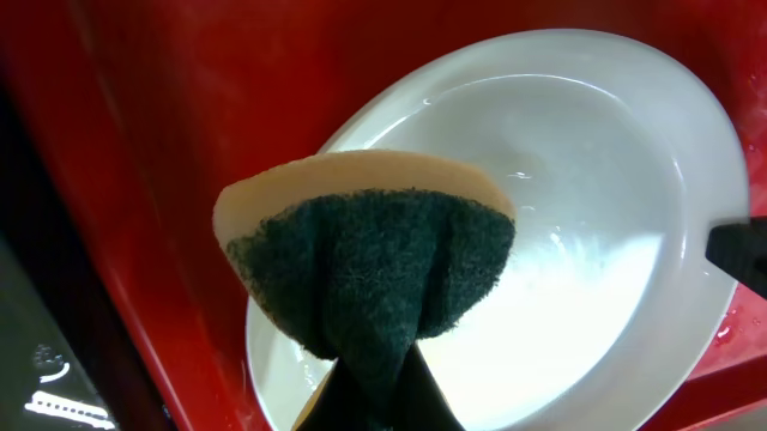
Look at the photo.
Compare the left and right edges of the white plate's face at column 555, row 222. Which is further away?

right

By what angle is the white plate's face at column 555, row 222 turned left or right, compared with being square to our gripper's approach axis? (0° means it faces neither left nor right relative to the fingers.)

right by 13 deg

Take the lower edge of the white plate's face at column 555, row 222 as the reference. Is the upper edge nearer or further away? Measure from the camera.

nearer

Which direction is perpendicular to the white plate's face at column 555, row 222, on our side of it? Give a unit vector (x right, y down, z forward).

x=0.21, y=0.34, z=-0.92

